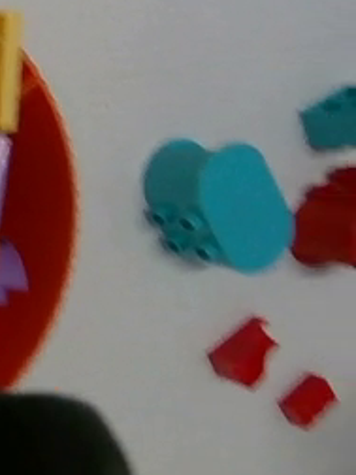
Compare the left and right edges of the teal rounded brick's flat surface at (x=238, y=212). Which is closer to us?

The left edge

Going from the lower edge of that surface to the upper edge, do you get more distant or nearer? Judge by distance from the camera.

Nearer

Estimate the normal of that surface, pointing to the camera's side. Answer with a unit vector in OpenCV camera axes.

(0.69, 0.18, -0.70)

